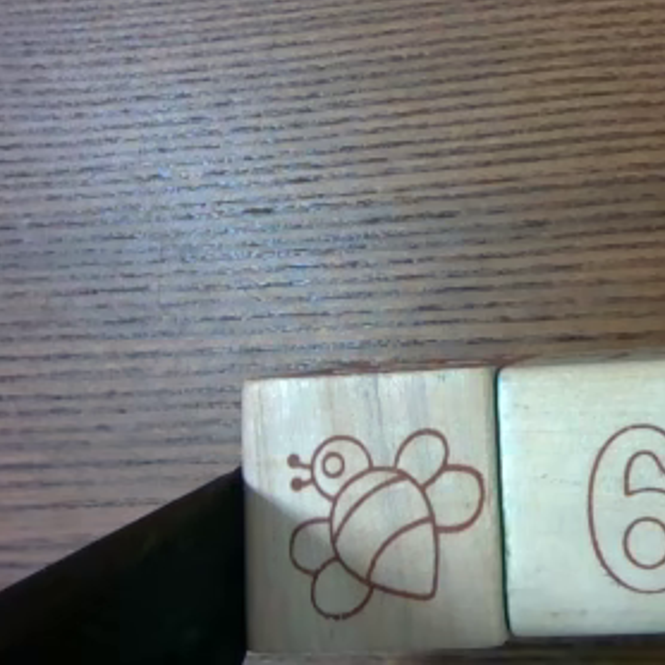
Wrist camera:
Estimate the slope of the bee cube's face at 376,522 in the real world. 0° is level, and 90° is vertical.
3°
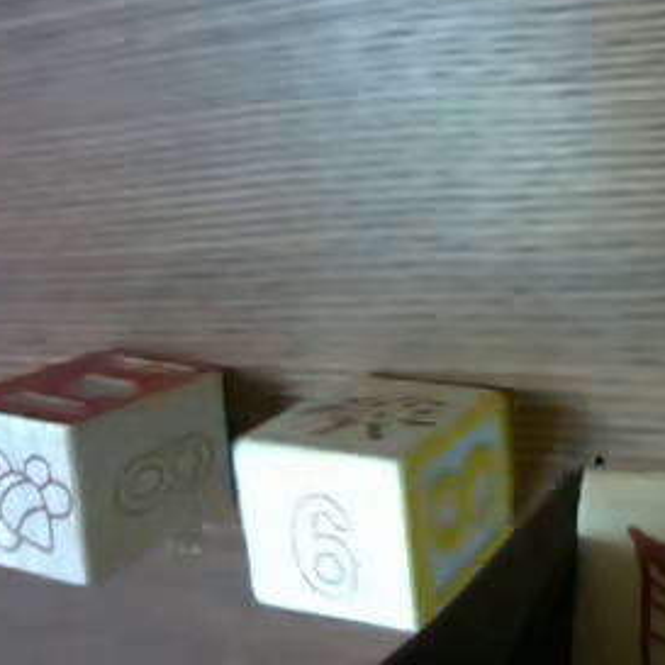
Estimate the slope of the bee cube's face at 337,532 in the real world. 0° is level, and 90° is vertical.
1°
